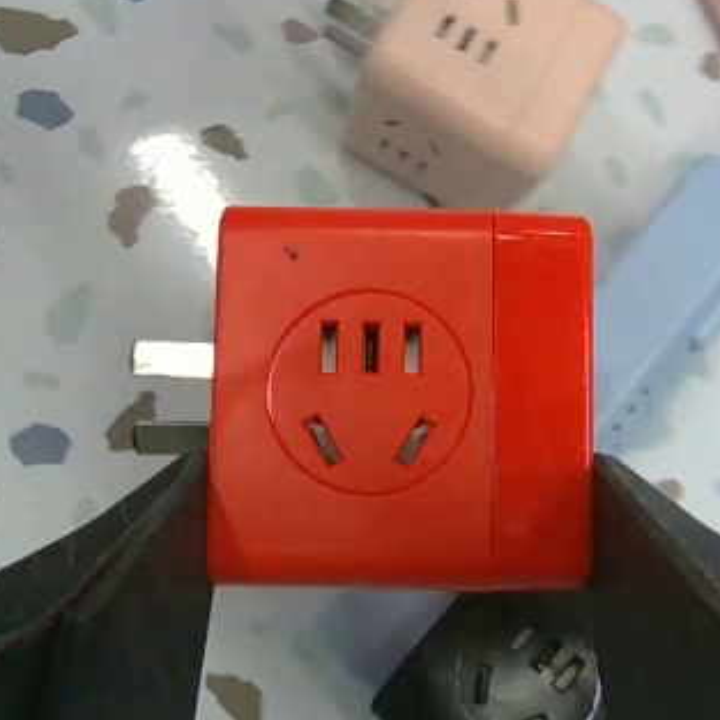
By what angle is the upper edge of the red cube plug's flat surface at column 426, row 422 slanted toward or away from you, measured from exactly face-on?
3 degrees away from me

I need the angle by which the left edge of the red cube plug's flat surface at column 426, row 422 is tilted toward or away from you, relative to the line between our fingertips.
2 degrees toward me

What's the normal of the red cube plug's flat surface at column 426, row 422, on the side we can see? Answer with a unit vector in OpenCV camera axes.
(-0.03, -0.13, -0.99)

